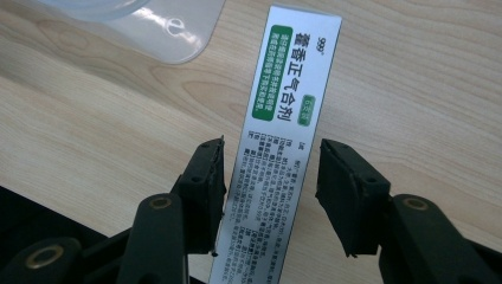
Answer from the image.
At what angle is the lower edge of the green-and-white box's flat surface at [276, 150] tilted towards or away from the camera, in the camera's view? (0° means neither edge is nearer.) 6 deg away
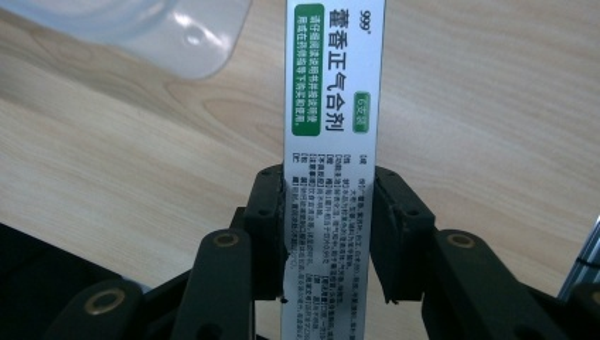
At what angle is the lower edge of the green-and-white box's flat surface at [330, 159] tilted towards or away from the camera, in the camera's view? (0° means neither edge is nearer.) 5 deg away
